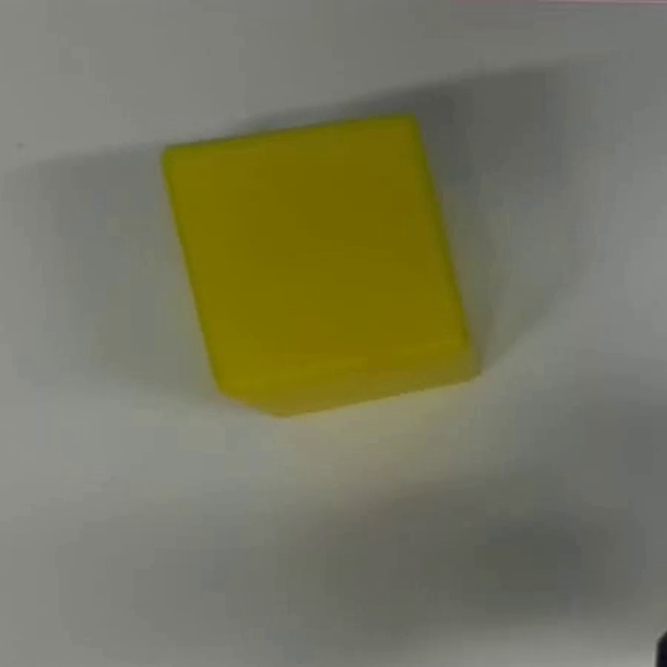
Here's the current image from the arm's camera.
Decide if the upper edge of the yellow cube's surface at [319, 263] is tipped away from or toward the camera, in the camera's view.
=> away
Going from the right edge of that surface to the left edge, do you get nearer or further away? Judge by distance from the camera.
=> further away
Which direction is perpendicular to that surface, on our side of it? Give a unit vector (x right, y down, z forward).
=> (-0.18, -0.19, -0.97)
